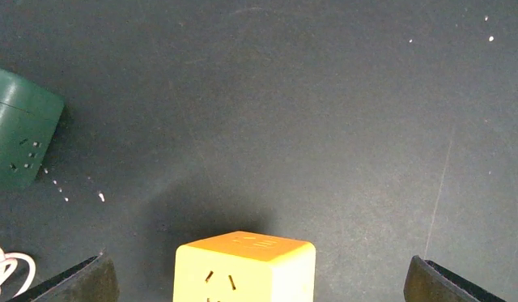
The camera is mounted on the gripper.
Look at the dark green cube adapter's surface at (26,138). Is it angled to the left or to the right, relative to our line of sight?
to the right
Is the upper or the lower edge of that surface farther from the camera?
the lower edge
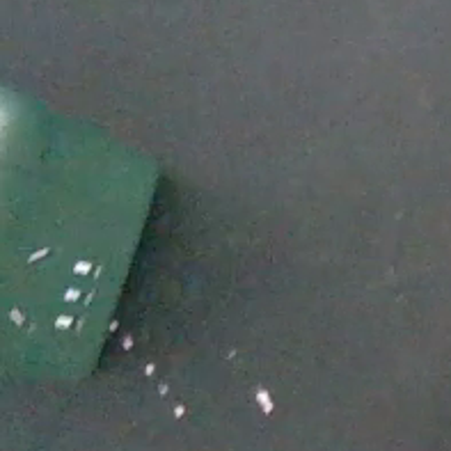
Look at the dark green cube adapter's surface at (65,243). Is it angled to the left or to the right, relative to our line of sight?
to the right
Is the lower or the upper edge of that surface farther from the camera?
the lower edge
